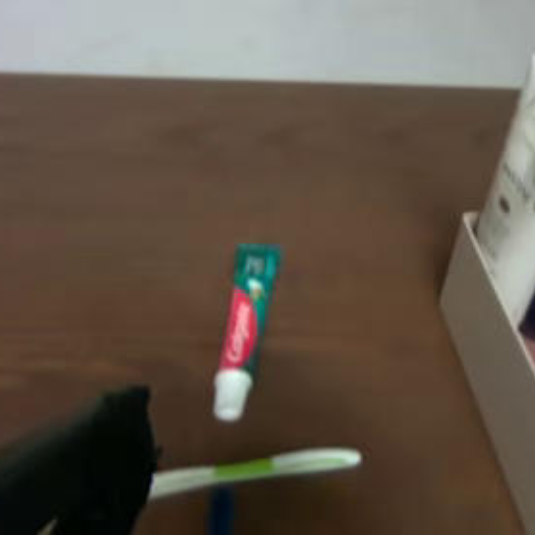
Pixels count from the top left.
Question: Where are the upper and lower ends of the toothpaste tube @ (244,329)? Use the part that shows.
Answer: (261,243) and (227,421)

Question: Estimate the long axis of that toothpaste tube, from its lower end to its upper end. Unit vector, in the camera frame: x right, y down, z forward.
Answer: [0.11, -0.68, 0.72]

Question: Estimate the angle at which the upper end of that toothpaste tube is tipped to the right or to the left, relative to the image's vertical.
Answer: 11° right

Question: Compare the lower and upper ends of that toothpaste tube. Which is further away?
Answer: upper

